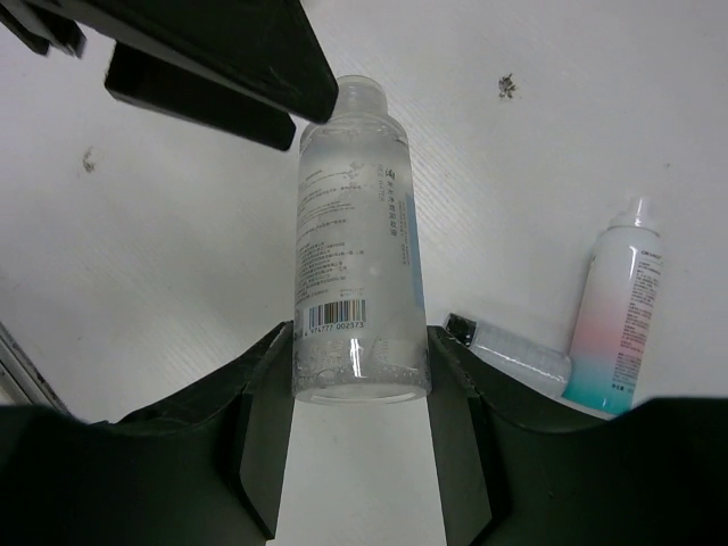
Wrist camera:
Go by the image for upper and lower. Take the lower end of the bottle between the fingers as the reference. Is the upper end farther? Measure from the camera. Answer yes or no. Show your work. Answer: Ends: upper column 357, row 76; lower column 361, row 404
Axis, lower to upper (right, down, forward): x=-0.01, y=-0.93, z=0.37
Result: yes
